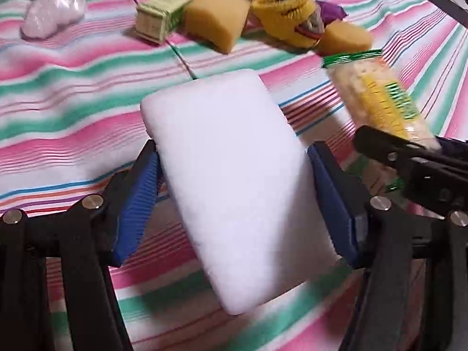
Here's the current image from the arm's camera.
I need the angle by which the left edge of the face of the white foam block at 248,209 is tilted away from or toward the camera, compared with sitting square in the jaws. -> Toward by 9 deg.
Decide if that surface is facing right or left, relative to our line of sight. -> Right.
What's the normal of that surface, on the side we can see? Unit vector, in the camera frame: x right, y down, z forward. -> x=0.16, y=-0.21, z=-0.96
